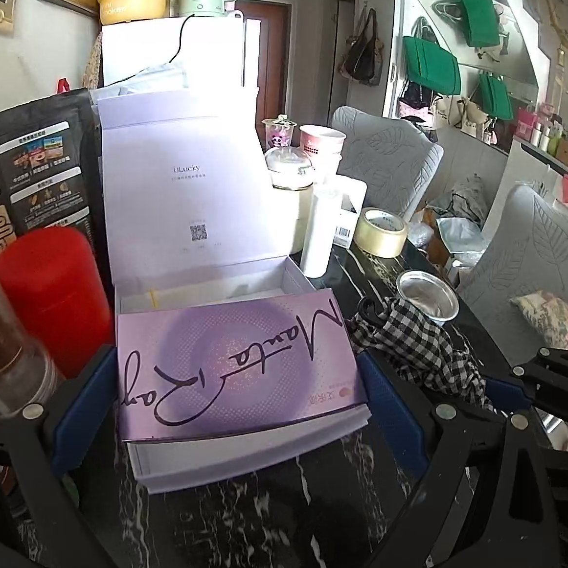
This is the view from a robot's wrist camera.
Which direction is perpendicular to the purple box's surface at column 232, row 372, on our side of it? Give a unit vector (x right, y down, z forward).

[0.18, -0.50, -0.85]

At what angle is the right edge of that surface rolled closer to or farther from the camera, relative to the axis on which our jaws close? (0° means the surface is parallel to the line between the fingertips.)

Farther from the camera by 2 degrees

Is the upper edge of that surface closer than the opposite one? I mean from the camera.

No

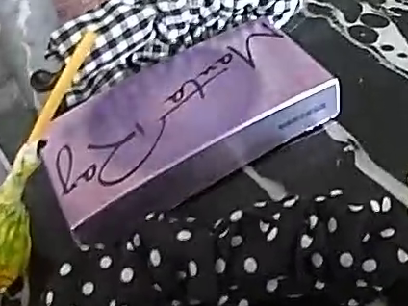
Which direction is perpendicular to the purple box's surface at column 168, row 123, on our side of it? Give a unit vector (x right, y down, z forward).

[-0.22, -0.67, -0.70]

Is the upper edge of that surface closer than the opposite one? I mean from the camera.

No

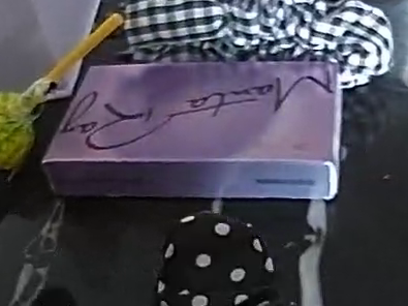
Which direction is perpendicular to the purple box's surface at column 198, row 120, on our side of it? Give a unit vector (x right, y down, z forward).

[-0.17, -0.72, -0.67]

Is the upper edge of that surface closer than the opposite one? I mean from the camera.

No

